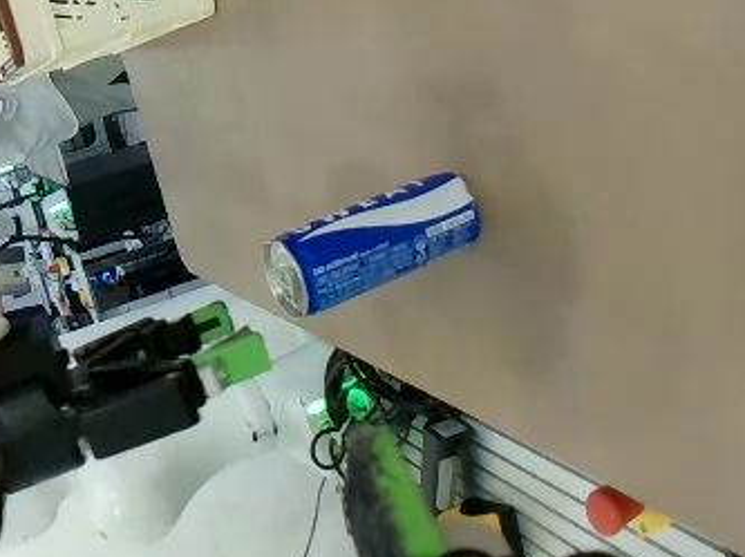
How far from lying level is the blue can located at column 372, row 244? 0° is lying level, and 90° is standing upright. 86°.
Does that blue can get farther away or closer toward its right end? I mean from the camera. Farther away.
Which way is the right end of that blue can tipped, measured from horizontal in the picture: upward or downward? Up.
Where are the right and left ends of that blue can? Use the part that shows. column 472, row 195 and column 271, row 292
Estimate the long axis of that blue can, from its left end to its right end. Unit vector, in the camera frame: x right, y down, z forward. x=0.81, y=-0.40, z=0.43
